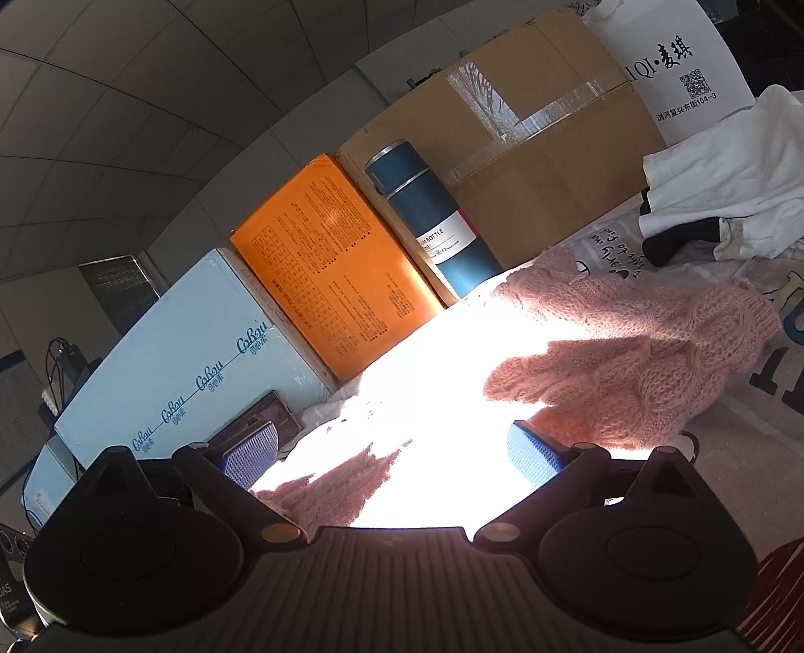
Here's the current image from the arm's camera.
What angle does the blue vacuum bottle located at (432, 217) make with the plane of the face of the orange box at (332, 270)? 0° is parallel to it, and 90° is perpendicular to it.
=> 1 deg.
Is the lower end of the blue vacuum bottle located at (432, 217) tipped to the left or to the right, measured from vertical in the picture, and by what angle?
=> 36 deg right.
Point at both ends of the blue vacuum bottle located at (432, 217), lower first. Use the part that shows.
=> (480, 286) and (381, 150)
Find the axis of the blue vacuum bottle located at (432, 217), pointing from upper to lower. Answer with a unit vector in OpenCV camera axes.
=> x=0.59, y=0.78, z=0.22
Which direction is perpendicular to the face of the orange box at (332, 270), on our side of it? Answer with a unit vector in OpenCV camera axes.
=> x=-0.11, y=0.33, z=-0.94
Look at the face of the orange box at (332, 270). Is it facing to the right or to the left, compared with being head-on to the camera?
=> Left.
